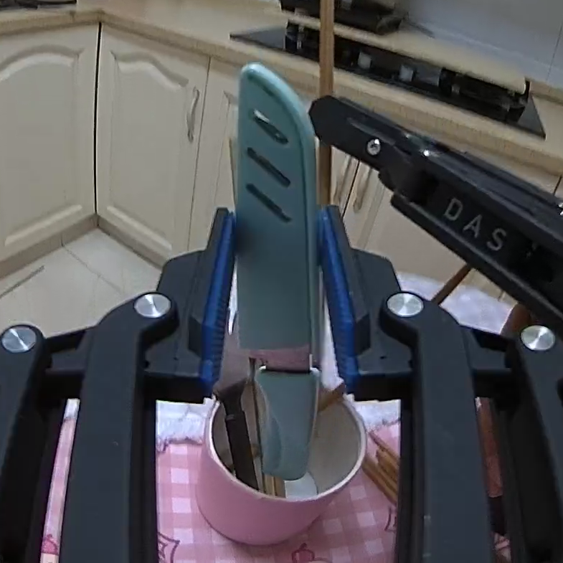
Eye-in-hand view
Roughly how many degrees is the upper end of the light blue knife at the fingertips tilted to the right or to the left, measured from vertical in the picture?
Left by 3 degrees.
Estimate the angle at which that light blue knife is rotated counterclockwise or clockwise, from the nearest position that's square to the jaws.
CCW by 4 degrees.
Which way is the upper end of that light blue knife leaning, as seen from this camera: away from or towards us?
Towards.
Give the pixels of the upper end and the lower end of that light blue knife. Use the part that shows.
(268, 63) and (291, 479)
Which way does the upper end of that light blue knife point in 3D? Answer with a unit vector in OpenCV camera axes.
x=-0.05, y=-0.91, z=-0.40
